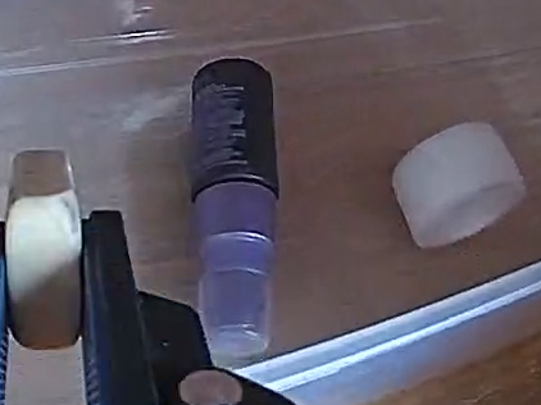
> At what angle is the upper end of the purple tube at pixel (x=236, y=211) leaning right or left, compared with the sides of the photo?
left by 1 deg
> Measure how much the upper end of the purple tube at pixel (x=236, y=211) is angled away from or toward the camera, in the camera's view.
away by 24 deg
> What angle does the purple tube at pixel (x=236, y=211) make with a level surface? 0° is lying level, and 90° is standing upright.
9 deg
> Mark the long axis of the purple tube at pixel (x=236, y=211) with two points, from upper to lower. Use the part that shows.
(x=232, y=58) and (x=235, y=363)
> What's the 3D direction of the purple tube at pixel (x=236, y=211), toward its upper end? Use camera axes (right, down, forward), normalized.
x=-0.04, y=-0.92, z=0.40
